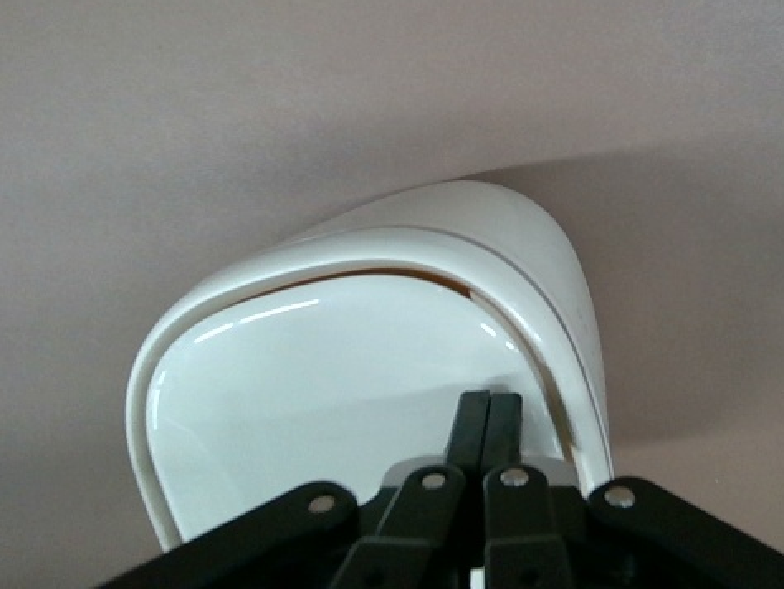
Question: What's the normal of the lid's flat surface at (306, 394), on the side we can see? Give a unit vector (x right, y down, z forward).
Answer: x=-0.25, y=0.41, z=-0.87

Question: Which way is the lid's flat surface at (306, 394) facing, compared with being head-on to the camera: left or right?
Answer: Left.

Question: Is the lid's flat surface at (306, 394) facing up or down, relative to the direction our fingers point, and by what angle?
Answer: 8° down.

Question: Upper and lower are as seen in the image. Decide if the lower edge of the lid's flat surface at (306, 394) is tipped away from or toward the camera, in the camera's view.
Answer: Away.

